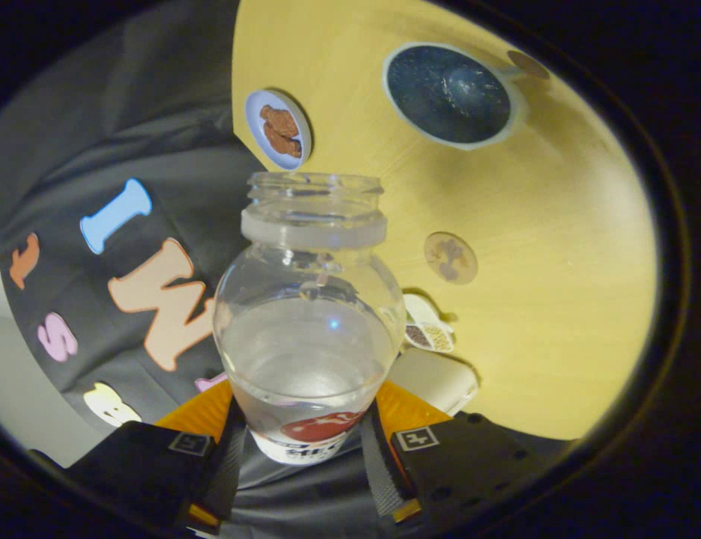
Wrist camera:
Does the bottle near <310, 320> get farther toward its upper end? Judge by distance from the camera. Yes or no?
No

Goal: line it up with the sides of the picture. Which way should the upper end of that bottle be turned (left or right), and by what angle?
Turn it left by 5 deg

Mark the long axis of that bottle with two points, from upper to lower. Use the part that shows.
<321, 173> and <296, 464>

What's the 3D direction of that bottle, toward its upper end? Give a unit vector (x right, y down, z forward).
x=0.08, y=-0.99, z=-0.08

